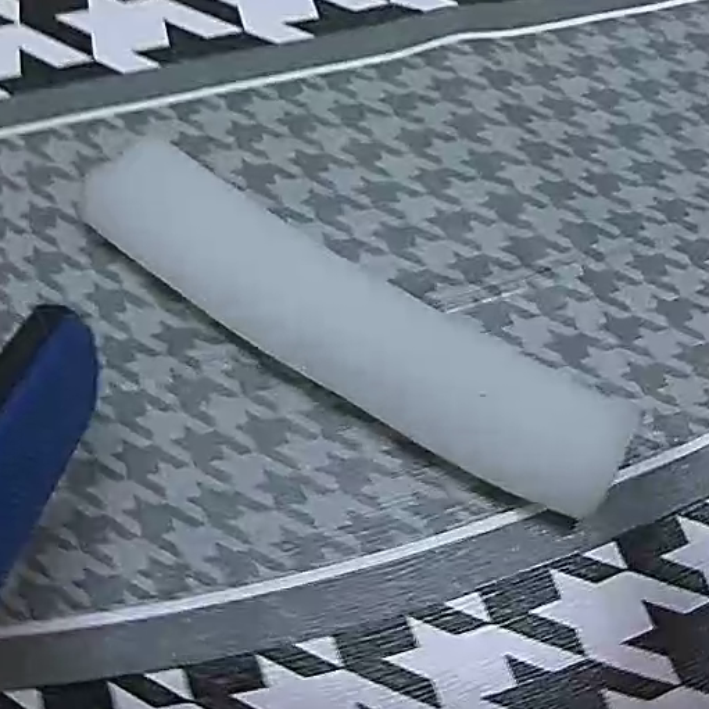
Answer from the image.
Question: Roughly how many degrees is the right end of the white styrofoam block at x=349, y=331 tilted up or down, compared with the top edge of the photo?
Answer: 31 degrees down

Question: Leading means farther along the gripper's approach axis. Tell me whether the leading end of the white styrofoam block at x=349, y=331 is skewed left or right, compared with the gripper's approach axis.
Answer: Left

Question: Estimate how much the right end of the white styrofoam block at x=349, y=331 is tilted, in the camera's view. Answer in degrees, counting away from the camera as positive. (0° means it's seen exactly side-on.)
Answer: -16

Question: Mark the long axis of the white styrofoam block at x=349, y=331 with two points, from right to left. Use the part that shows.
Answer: x=615, y=476 and x=95, y=166

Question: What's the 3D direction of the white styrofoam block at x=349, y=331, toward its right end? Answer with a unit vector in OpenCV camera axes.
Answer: x=0.83, y=0.51, z=-0.22

